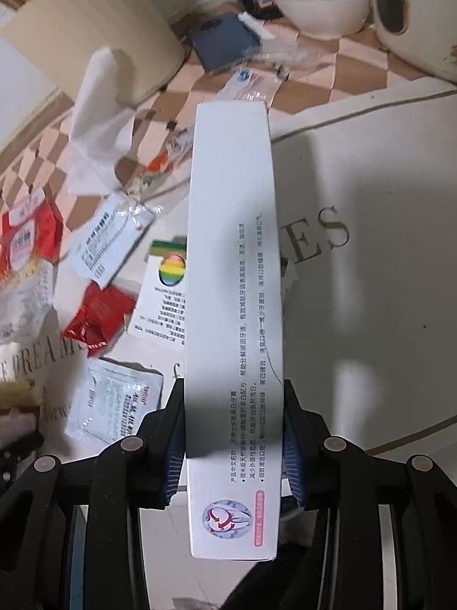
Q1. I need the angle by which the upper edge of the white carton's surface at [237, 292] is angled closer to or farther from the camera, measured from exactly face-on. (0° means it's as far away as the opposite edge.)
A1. 13 degrees farther.

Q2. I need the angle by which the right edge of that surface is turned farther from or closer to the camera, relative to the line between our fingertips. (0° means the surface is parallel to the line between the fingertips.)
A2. 3 degrees closer.

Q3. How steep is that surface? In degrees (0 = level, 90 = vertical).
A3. 17 degrees.

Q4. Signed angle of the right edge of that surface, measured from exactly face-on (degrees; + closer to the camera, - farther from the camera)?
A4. 3

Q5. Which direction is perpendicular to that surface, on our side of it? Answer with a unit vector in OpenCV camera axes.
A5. x=-0.07, y=-0.19, z=-0.98

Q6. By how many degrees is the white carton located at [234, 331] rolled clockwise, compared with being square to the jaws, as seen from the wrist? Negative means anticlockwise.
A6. 0

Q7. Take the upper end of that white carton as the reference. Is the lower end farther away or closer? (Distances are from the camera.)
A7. Closer.

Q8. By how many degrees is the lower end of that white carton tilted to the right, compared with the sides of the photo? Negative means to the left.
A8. 0

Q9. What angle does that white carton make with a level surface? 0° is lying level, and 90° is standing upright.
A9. 1 degree.

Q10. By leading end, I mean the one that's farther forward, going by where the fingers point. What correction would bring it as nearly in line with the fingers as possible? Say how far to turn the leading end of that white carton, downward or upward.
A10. Turn it 65 degrees down.

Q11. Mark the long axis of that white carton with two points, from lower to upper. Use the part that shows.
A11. [232, 560] and [235, 101]

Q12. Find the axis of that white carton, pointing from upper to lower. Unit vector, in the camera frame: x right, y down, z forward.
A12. x=-0.01, y=0.98, z=-0.20

